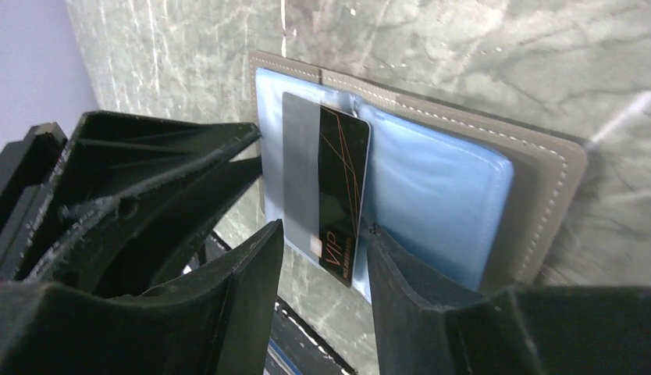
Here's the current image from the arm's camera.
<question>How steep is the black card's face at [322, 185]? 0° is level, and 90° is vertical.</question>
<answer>2°.</answer>
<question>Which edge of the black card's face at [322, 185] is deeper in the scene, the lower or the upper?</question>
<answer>Lower.</answer>
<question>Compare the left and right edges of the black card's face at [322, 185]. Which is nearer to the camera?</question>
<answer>Right.</answer>
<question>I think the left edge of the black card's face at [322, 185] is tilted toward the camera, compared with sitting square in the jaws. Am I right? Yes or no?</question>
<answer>No.</answer>
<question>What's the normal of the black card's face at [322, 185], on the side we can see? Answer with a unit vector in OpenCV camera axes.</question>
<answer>[-0.74, 0.30, -0.61]</answer>
